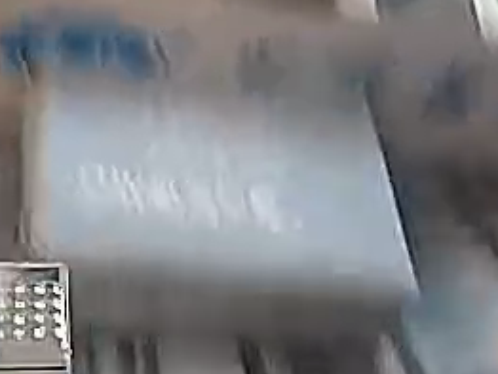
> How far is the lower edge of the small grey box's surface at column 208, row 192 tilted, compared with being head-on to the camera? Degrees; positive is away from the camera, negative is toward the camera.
-43
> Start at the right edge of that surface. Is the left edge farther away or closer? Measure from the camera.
closer
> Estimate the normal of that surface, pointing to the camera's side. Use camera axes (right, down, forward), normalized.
(0.30, -0.66, -0.69)
